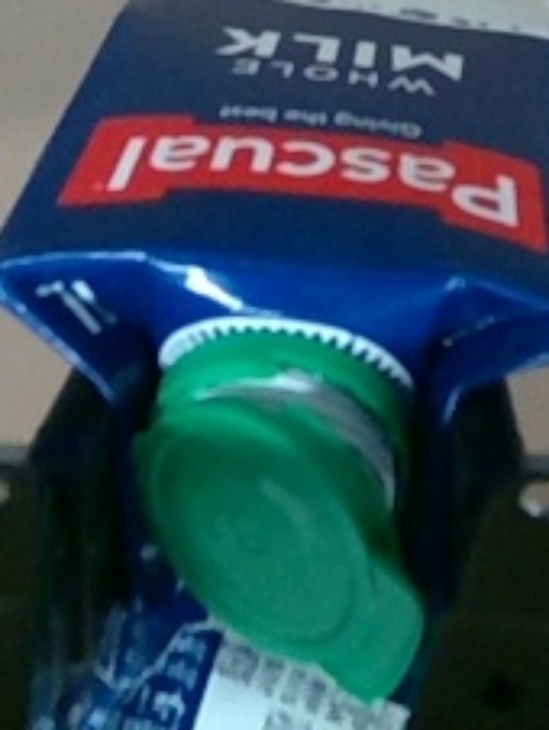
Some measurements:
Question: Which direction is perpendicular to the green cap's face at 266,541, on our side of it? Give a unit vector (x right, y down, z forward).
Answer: x=-0.39, y=0.47, z=-0.79

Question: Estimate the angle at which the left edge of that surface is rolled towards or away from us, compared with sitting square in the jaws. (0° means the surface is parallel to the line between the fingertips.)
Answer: away from us by 19°

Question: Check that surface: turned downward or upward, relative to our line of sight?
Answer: downward

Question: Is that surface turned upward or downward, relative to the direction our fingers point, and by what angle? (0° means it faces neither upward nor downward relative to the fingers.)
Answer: downward by 7°

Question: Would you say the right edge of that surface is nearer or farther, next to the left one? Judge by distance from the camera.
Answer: nearer

